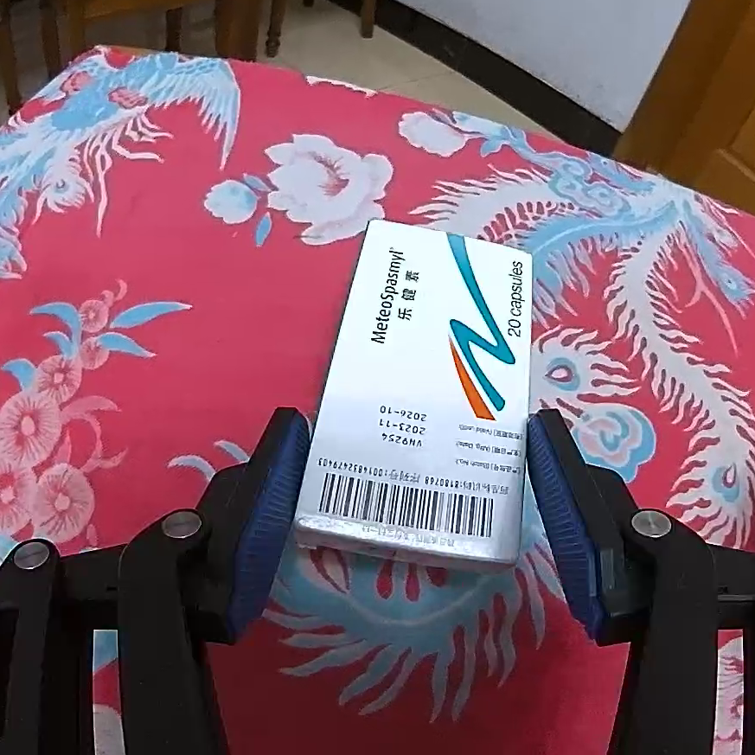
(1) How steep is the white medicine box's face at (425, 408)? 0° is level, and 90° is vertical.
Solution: 9°.
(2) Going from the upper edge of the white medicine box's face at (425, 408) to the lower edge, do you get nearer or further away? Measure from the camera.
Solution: Nearer.
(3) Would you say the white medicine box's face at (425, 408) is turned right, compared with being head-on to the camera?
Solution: Yes.
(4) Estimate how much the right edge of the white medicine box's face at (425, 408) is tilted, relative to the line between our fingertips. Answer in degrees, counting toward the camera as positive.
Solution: -8
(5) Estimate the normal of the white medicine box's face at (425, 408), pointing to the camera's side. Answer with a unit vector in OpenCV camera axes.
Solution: (0.08, -0.42, -0.90)
